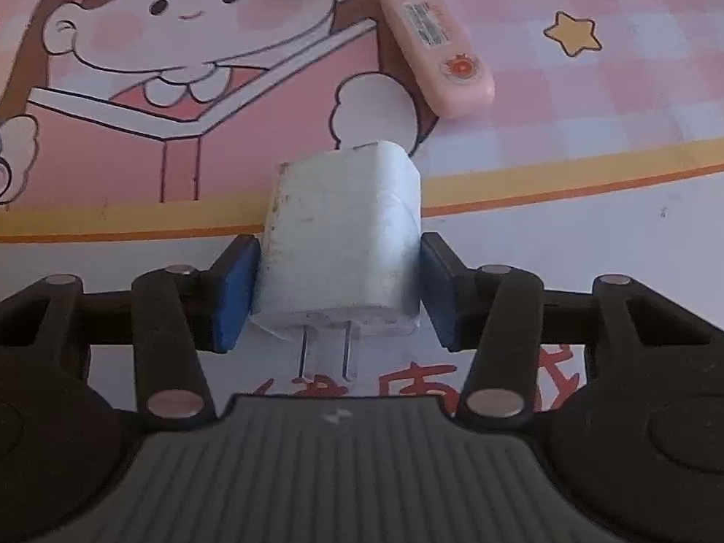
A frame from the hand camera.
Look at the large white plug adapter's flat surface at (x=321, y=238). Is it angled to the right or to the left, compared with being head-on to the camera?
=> to the left
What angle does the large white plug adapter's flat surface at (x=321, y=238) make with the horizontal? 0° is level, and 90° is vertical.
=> 18°
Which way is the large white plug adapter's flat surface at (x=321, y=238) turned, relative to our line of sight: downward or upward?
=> upward
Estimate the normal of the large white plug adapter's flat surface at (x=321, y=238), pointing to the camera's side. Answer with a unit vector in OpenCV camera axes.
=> x=-0.32, y=-0.43, z=-0.85
